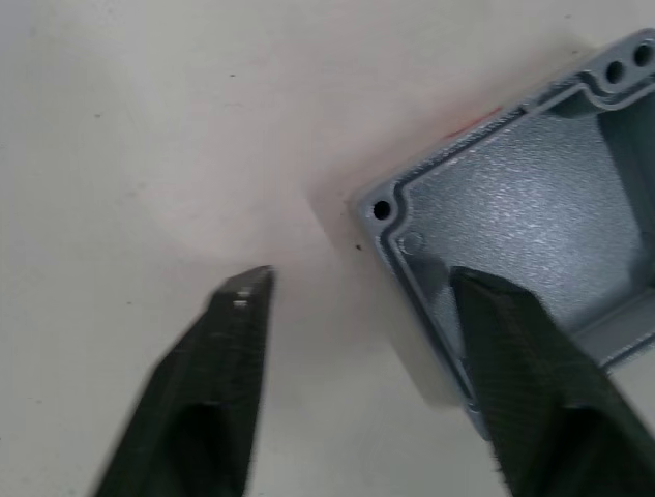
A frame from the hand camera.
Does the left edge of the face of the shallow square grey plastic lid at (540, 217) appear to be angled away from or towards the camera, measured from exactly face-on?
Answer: Towards
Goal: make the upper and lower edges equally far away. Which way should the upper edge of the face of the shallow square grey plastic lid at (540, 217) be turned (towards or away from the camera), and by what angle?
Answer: Turn it away from the camera by 8 degrees
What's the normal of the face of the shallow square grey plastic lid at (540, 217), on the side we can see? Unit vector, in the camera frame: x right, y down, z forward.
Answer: [0.13, 0.18, -0.97]
